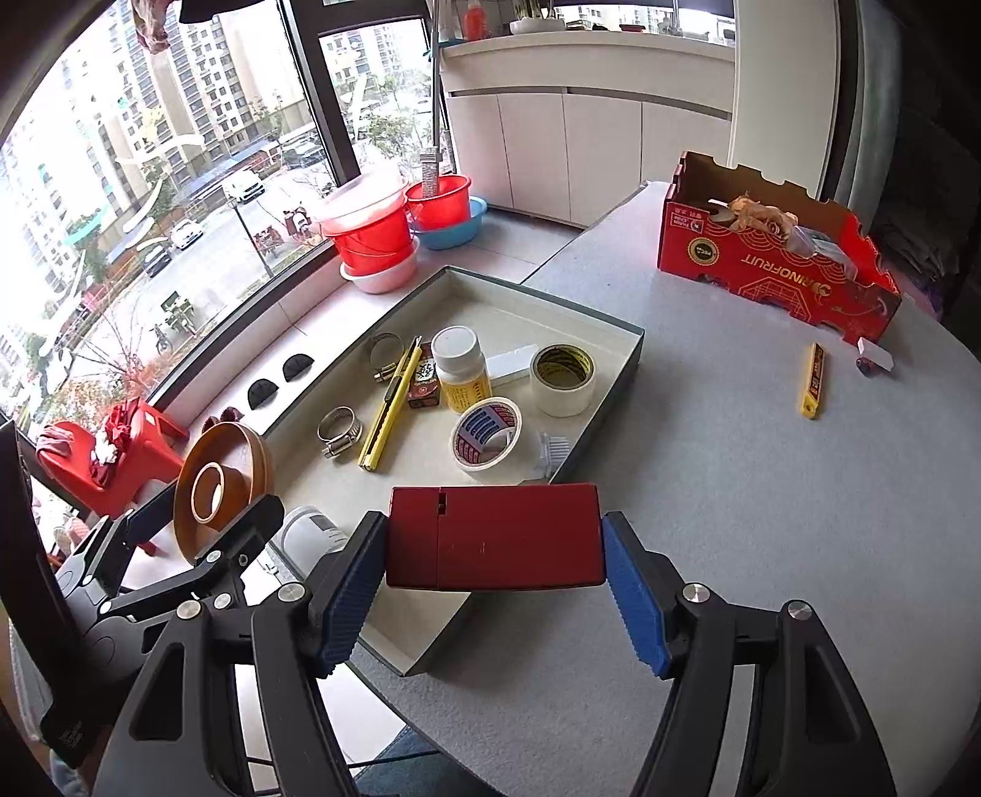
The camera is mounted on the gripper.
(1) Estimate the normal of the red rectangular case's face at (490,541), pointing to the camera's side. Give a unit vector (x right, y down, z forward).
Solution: x=-0.02, y=-0.53, z=-0.85
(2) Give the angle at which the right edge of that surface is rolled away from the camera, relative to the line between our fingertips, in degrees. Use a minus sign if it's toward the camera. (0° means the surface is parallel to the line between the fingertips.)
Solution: -1
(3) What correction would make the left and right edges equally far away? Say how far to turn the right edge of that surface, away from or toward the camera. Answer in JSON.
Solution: {"turn": "away", "degrees": 2}
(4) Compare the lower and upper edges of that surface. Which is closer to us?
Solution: lower
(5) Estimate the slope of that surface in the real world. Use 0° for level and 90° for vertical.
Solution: 9 deg
